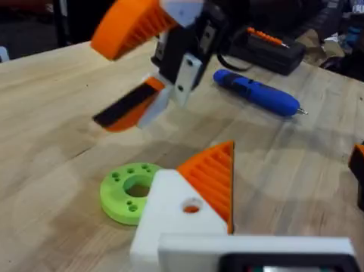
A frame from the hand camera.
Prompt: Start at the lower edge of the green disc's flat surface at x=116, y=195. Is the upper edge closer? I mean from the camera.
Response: no

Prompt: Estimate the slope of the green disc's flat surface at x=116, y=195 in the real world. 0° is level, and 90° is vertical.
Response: 1 degree

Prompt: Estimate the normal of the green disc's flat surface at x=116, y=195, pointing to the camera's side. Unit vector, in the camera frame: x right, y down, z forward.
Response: (0.08, -0.80, -0.60)

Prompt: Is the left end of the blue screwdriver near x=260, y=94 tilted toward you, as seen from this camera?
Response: no

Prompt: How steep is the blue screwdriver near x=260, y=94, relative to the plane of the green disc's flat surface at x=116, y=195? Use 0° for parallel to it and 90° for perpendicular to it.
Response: 0 degrees

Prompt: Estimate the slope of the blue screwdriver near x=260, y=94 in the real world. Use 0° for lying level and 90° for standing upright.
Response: 1 degree

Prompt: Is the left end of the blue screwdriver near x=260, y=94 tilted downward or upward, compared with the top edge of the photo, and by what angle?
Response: 23 degrees upward

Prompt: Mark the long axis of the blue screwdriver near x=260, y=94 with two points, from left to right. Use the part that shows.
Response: x=214, y=74 and x=307, y=114

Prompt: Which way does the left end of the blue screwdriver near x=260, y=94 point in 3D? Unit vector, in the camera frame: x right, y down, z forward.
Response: (-0.77, -0.43, 0.48)

